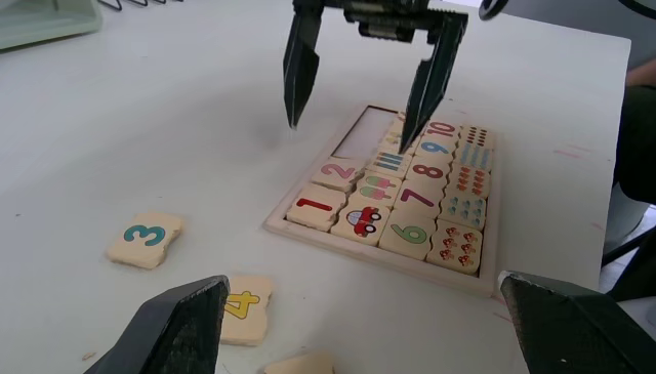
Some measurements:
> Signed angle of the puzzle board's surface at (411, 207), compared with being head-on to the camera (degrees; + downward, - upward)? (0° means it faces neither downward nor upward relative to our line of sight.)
-53
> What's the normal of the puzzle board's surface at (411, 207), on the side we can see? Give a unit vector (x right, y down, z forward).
[0.09, -0.82, -0.57]
